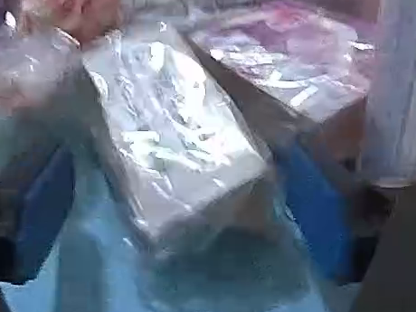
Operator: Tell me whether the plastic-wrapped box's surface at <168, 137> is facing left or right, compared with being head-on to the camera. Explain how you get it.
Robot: Normal (right, down, forward): x=-0.18, y=-0.62, z=-0.77
Result: left
